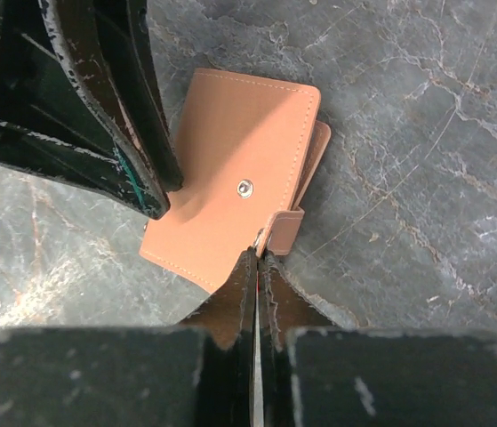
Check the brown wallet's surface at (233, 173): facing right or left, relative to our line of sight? Left
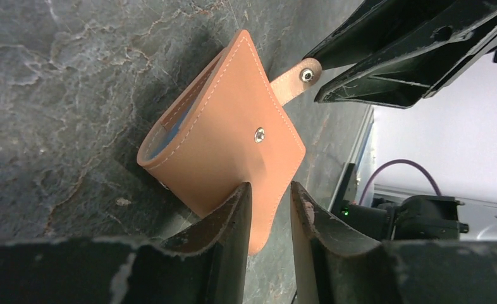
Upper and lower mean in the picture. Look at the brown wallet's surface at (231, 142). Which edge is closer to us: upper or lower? Upper
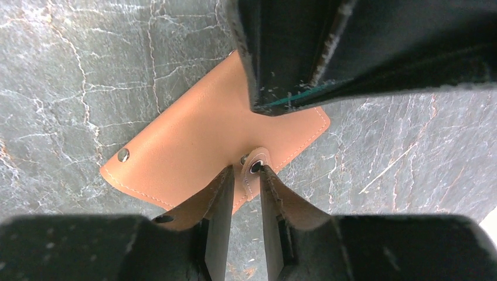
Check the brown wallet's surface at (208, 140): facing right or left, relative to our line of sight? Right
